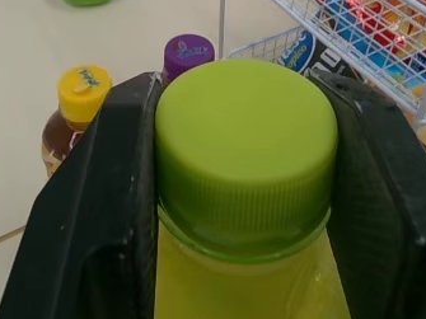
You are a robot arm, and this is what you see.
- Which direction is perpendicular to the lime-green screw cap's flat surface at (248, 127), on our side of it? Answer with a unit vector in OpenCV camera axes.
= (0.02, -0.65, -0.76)
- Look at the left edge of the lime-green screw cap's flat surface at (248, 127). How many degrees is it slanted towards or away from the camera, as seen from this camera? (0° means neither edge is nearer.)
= towards by 5°
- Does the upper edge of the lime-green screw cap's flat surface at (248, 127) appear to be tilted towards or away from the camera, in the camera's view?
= away
